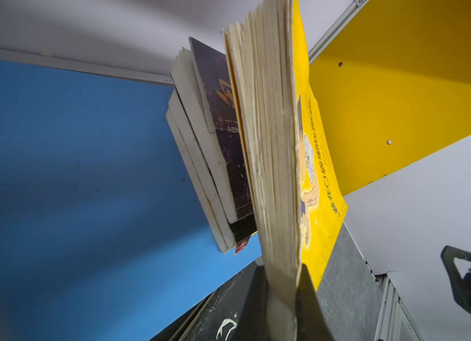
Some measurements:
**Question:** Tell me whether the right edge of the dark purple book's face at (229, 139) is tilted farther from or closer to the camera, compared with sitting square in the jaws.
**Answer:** farther

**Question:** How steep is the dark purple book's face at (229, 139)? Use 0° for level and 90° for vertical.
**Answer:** 15°

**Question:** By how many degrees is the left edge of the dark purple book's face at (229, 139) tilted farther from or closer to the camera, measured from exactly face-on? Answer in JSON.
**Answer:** {"direction": "closer", "degrees": 44}

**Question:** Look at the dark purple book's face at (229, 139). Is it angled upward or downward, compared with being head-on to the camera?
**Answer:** up

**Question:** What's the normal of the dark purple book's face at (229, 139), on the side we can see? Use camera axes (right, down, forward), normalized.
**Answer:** (0.66, -0.26, -0.70)

